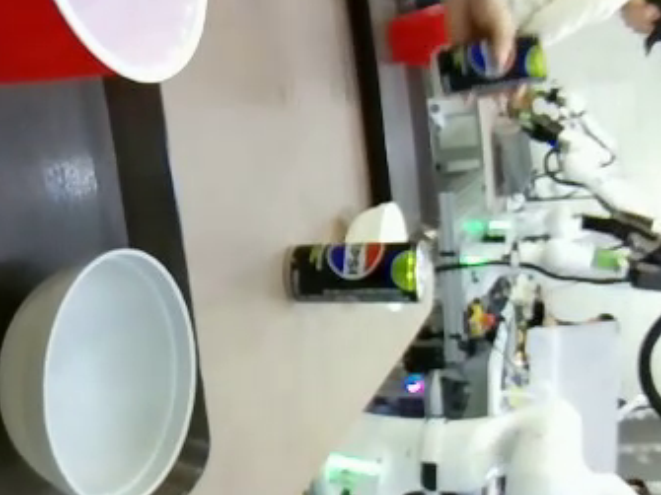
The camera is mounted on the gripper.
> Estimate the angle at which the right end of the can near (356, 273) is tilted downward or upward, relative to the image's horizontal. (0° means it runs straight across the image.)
Up by 1 deg
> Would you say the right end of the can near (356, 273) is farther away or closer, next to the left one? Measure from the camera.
Closer
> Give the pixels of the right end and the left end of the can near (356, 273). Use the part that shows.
(425, 272) and (286, 275)
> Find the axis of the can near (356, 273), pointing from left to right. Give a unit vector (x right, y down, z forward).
[0.94, -0.03, -0.35]
